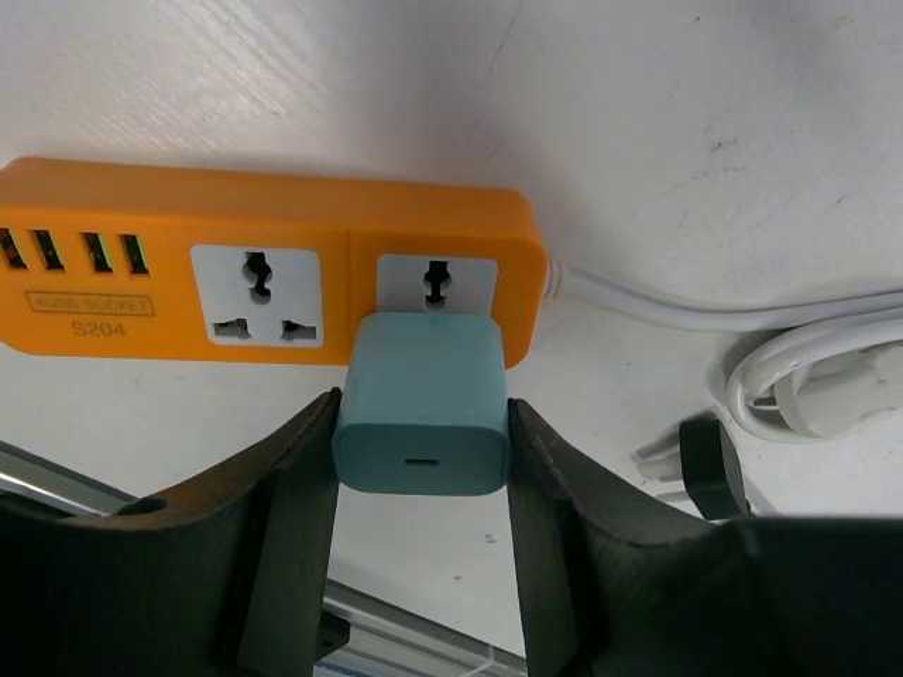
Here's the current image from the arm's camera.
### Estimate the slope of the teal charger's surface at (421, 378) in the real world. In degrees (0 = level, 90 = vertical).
90 deg.

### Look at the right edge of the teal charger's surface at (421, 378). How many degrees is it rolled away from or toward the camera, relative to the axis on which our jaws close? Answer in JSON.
{"direction": "away", "degrees": 2}

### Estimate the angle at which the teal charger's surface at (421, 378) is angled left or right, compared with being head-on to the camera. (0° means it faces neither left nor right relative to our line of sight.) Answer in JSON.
{"direction": "none", "degrees": 0}

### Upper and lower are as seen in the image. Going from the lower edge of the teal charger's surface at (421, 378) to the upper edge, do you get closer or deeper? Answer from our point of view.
Deeper.

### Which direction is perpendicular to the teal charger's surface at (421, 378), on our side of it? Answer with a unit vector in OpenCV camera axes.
[0.04, -0.79, -0.61]

